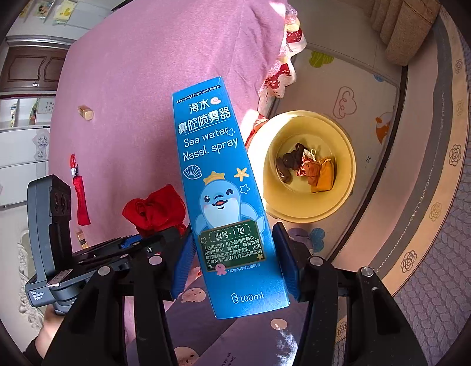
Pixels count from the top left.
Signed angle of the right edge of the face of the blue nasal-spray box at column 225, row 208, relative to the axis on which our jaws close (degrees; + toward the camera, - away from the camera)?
8
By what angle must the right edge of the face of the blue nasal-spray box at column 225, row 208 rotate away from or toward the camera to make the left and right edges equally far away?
turn it 11° away from the camera
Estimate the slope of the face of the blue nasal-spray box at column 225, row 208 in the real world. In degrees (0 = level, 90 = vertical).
30°
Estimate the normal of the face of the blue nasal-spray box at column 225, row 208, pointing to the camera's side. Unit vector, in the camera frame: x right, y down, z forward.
[-0.14, -0.25, -0.96]
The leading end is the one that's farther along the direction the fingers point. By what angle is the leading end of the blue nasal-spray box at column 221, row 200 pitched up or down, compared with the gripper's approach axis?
58° up
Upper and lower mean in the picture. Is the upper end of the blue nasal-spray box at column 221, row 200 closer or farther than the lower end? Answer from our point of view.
farther
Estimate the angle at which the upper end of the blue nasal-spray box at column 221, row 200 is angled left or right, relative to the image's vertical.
14° left
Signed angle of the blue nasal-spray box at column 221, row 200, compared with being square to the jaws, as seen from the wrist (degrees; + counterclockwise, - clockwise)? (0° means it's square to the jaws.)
17
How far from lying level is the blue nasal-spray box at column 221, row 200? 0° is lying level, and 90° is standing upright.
16°
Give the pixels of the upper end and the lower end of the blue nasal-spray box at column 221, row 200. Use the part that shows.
column 194, row 81 and column 253, row 316
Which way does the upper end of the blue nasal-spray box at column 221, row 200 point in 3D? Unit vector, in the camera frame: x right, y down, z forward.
[-0.26, -0.93, 0.28]
